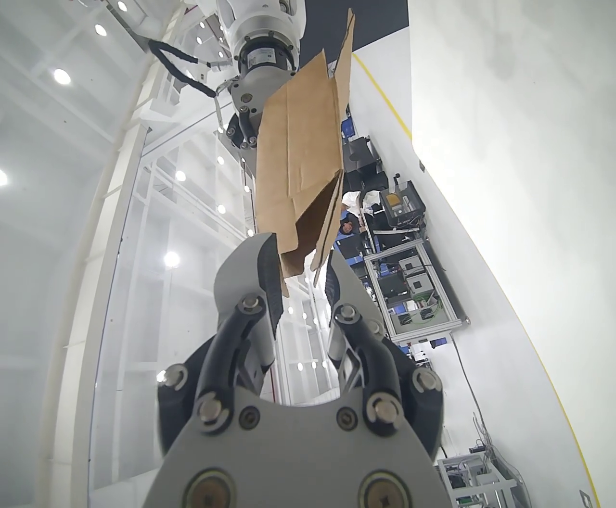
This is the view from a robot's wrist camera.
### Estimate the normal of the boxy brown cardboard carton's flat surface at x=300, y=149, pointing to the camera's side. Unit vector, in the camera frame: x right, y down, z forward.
(-0.47, -0.17, -0.87)

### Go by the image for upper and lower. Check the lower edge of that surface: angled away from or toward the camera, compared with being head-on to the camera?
Toward.

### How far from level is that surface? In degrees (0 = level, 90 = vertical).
80 degrees.

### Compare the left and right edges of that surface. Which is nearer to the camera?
Right.

